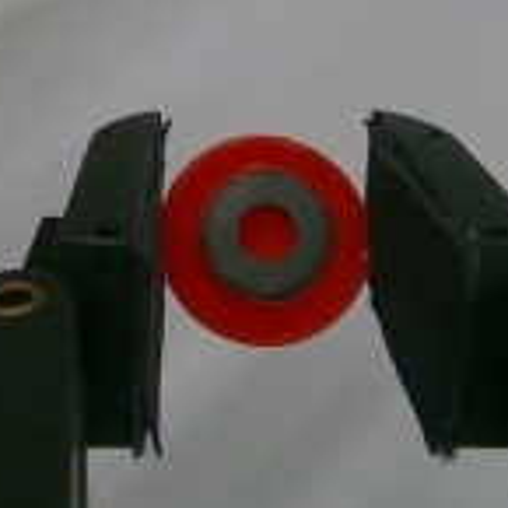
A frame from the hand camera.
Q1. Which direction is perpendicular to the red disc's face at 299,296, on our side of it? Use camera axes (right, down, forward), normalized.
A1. (-0.01, 0.11, -0.99)

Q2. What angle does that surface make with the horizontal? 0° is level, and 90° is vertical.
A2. 31 deg.

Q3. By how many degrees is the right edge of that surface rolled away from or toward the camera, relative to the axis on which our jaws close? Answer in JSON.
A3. {"direction": "toward", "degrees": 6}

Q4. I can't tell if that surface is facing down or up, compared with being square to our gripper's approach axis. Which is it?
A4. Up.

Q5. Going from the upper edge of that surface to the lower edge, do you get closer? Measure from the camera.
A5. No.

